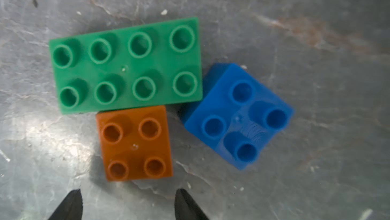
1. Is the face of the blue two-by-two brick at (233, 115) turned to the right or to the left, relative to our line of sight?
Right
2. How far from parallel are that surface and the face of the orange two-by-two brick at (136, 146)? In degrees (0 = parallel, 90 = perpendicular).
4 deg
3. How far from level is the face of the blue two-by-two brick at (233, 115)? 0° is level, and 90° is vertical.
2 deg
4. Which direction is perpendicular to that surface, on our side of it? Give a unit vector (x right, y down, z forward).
(0.21, 0.24, -0.95)
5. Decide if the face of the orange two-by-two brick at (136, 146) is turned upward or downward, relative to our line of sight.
Down
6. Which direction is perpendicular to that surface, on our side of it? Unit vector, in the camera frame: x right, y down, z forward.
(0.27, 0.20, -0.94)
